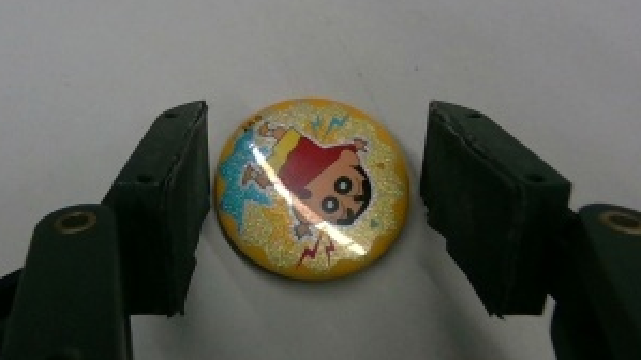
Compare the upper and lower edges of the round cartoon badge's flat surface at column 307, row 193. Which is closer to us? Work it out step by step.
Normal (right, down, forward): [0.07, -0.36, -0.93]
Result: lower

